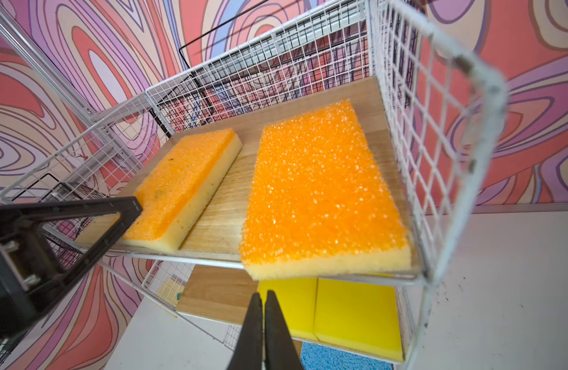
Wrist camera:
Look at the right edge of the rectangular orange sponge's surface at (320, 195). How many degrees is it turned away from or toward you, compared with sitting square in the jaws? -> Toward me by 22°
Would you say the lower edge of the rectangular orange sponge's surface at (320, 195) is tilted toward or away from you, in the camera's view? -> Toward me
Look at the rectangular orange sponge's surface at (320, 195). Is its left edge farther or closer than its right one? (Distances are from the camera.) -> Farther
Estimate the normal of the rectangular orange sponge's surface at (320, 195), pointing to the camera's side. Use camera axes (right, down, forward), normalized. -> [-0.30, -0.70, -0.65]
